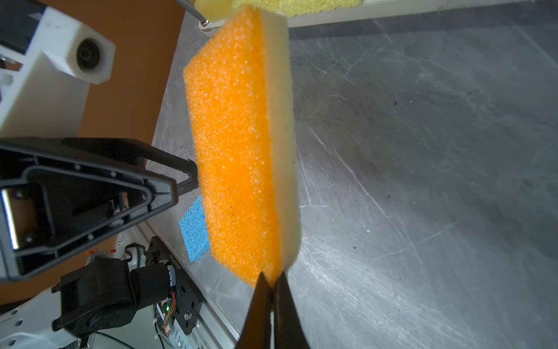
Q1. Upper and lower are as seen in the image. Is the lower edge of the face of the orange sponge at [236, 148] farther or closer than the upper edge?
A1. farther

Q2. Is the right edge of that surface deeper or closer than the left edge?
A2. closer

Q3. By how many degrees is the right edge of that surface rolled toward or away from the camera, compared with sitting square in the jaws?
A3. toward by 49 degrees

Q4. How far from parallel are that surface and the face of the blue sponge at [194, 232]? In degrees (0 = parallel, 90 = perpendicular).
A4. 20 degrees

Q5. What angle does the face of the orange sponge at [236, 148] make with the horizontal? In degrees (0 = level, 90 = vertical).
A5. 21 degrees

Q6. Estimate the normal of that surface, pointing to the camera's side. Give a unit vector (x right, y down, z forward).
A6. [-0.73, 0.18, -0.66]

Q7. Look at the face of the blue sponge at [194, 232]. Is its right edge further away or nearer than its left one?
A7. nearer

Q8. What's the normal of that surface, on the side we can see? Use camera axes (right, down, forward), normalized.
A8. [-0.55, -0.08, -0.83]

